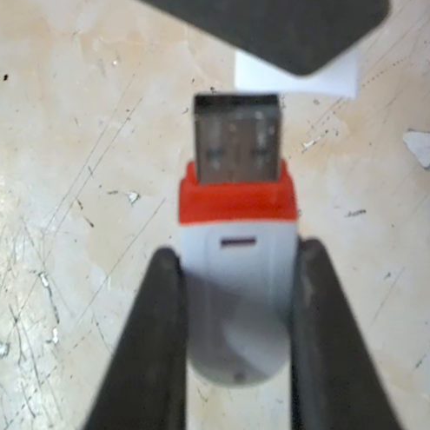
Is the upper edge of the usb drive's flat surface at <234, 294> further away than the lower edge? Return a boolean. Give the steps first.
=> Normal (right, down, forward): x=0.03, y=0.62, z=-0.78
Result: False
